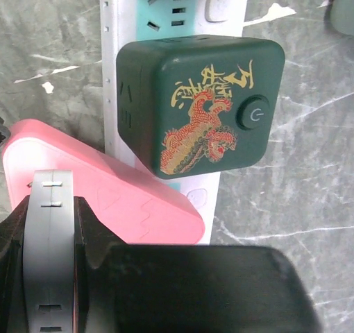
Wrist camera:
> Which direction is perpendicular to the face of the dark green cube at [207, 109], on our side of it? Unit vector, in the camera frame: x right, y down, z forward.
[0.39, 0.36, -0.85]
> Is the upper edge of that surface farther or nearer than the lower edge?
nearer
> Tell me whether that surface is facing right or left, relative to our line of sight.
right
